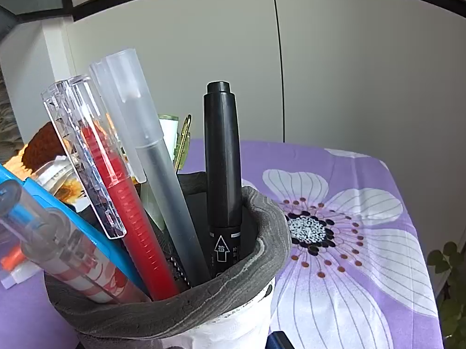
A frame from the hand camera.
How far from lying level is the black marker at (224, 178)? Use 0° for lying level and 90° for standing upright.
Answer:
67°
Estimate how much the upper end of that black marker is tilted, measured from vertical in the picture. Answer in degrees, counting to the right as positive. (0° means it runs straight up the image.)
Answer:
-2
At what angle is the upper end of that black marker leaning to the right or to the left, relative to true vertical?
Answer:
right by 2°
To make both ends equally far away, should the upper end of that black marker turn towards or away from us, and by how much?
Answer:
turn it away from us by 4°
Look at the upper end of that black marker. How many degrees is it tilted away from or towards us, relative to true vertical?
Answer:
away by 23°
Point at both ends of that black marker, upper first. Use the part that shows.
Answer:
(219, 81) and (226, 276)
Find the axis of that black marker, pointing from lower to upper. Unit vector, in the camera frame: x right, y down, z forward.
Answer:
(-0.02, -1.00, -0.04)
